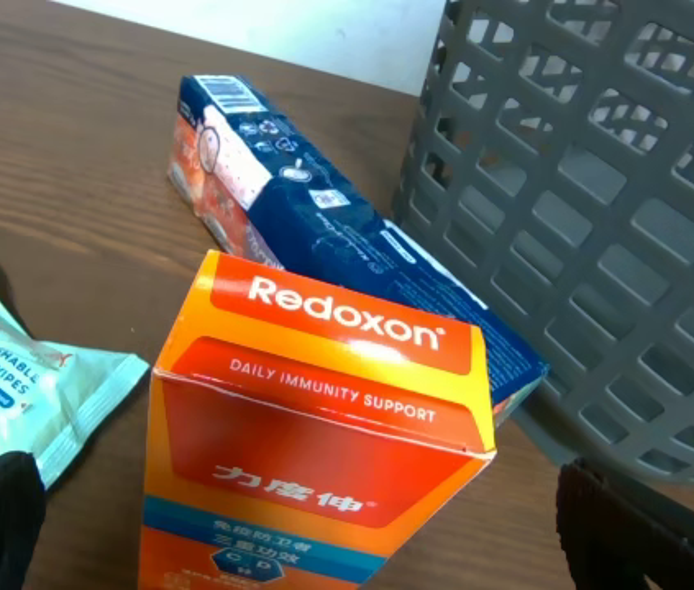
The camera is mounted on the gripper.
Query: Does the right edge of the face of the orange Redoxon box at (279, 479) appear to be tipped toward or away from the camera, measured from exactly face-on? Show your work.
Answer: Normal (right, down, forward): x=-0.08, y=0.67, z=-0.74
Result: Toward.
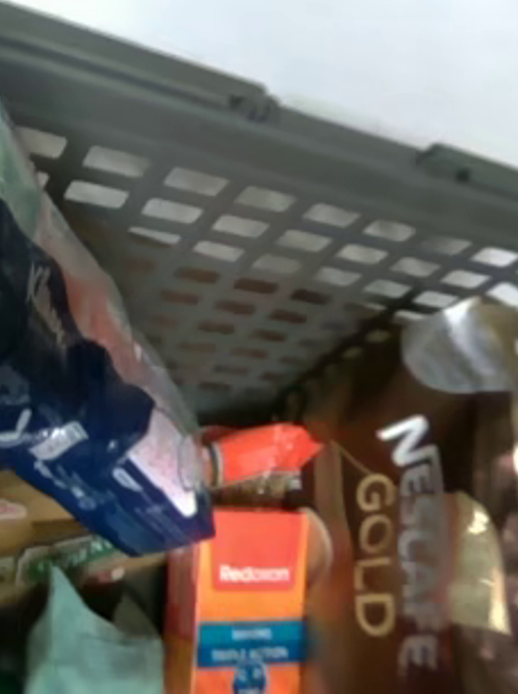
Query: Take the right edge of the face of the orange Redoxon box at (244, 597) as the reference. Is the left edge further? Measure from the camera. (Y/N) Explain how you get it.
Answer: Normal (right, down, forward): x=0.47, y=-0.11, z=-0.87
Result: N
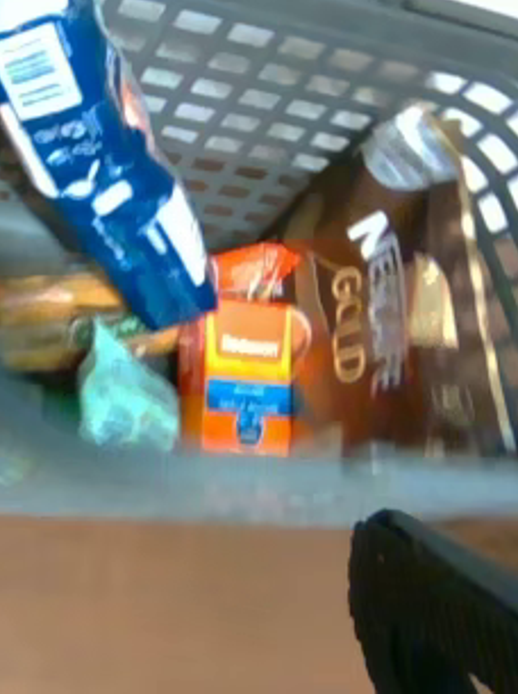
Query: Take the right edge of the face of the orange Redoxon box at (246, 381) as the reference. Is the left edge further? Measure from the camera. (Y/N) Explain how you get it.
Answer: Normal (right, down, forward): x=0.50, y=-0.13, z=-0.85
Result: N
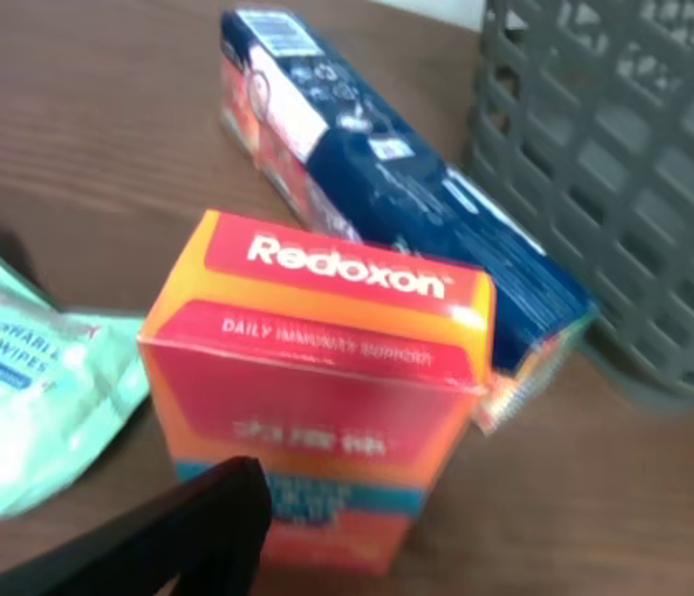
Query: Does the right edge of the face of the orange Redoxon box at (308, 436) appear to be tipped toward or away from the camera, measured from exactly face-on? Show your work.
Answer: Normal (right, down, forward): x=-0.18, y=0.75, z=-0.64
Result: Toward.
